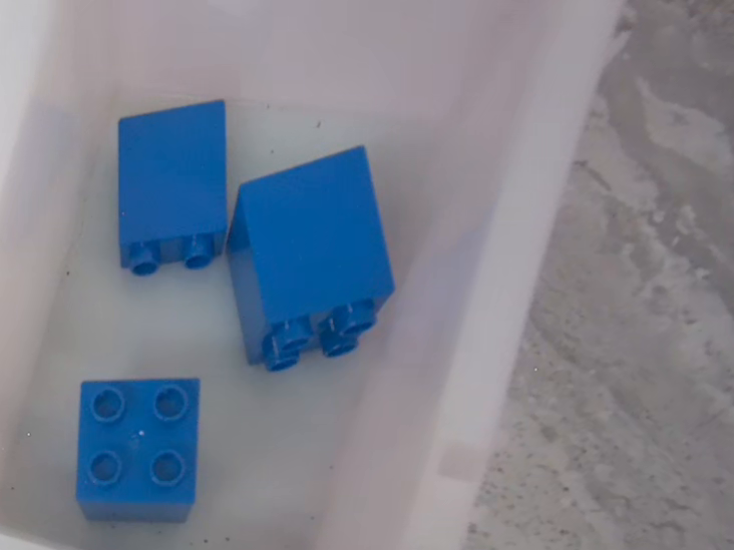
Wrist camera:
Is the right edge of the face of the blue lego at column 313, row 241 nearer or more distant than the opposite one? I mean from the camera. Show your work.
Normal (right, down, forward): (0.23, -0.40, -0.89)
Result: More distant.

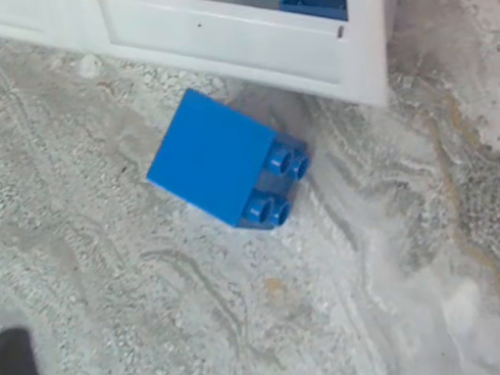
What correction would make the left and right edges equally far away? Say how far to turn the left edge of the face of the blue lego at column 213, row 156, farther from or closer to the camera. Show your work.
Normal (right, down, forward): (-0.41, -0.09, -0.91)
Result: Turn it 27° closer to the camera.

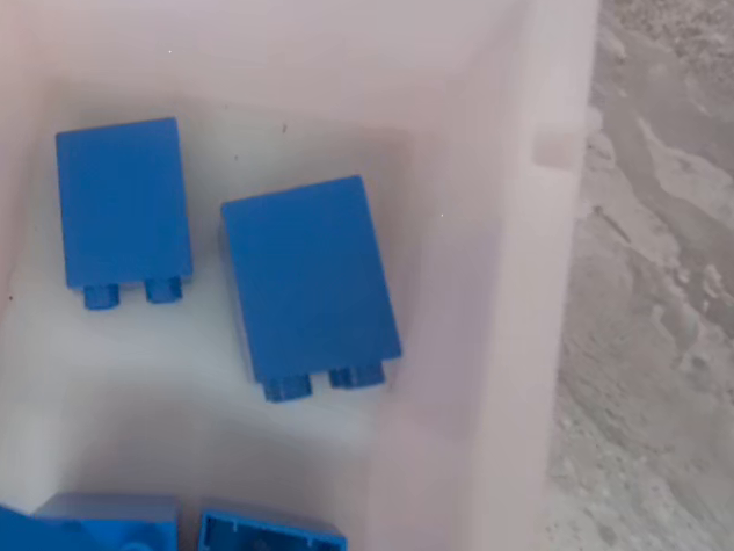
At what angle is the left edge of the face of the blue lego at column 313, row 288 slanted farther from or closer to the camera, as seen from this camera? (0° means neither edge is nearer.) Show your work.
Normal (right, down, forward): (0.19, -0.14, -0.97)
Result: 8° closer.

